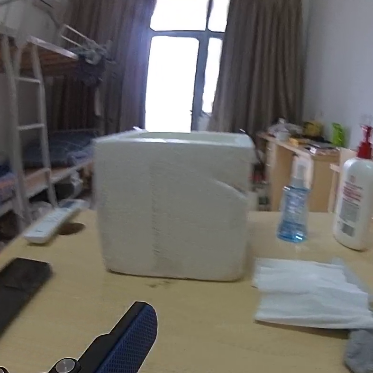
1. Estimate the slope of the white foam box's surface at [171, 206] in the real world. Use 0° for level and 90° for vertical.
89 degrees
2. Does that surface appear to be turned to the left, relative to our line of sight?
yes
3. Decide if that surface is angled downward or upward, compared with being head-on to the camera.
down
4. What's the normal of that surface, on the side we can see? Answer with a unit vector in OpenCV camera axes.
x=-0.15, y=0.26, z=-0.96
